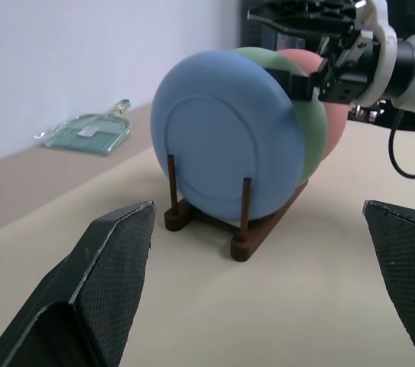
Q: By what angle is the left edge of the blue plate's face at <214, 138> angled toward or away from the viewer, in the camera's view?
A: 36 degrees away
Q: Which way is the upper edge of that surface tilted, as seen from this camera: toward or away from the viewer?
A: Toward
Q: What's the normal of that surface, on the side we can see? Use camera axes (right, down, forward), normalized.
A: (-0.57, 0.41, -0.71)
